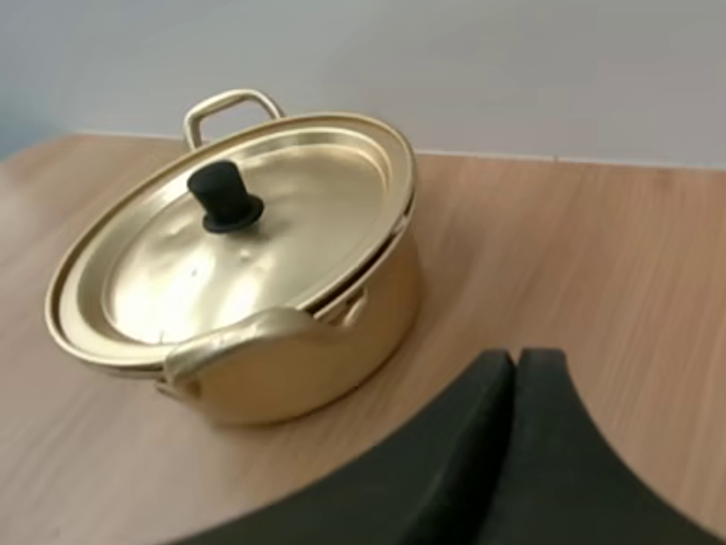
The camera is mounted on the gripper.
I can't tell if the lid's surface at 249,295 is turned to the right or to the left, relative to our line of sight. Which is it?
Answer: to the left
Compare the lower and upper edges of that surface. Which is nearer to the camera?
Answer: the lower edge
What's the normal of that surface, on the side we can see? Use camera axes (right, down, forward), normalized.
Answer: (-0.39, -0.68, -0.63)
